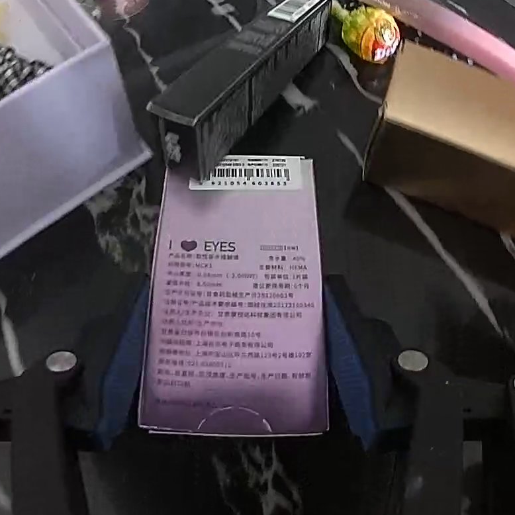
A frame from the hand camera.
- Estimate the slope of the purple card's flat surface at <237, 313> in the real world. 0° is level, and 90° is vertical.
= 2 degrees
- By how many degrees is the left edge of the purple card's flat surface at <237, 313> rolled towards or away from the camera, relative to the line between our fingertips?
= away by 1 degree
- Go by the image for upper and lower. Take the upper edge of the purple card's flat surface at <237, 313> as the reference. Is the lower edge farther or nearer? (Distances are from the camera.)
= nearer
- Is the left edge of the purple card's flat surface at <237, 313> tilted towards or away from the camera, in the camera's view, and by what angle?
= towards by 1 degree
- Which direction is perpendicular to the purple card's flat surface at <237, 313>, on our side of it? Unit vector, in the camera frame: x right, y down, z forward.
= x=0.05, y=-0.37, z=-0.93
